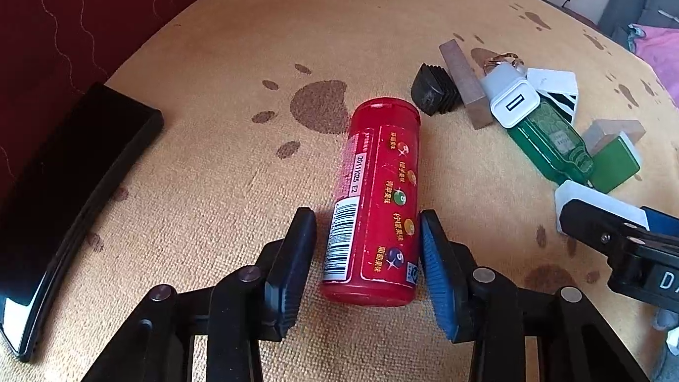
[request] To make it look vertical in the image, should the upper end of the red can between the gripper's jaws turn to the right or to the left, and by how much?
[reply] Turn it left by 5 degrees.
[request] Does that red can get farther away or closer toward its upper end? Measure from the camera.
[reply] Farther away.
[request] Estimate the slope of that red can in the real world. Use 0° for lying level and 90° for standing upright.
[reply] 2 degrees.
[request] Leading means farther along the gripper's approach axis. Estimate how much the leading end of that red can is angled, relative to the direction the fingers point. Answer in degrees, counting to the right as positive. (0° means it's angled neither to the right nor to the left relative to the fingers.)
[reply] 7
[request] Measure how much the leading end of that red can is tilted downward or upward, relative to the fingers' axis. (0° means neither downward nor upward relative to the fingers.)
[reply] Up by 36 degrees.
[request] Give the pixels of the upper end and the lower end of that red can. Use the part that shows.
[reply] (385, 97) and (367, 305)
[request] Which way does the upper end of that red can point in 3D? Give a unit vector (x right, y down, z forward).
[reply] x=0.14, y=-0.87, z=0.48
